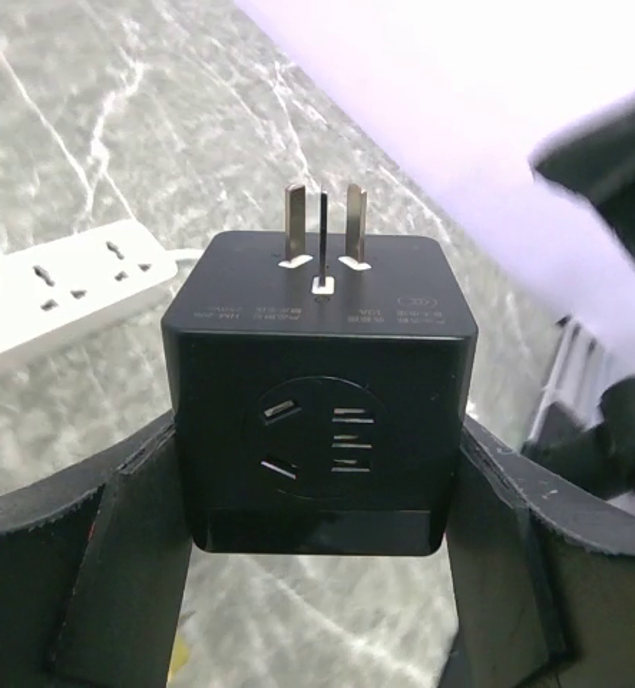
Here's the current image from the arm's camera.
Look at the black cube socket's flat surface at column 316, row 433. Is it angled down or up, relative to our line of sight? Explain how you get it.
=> Normal (right, down, forward): [-0.05, 0.44, -0.90]
Result: down
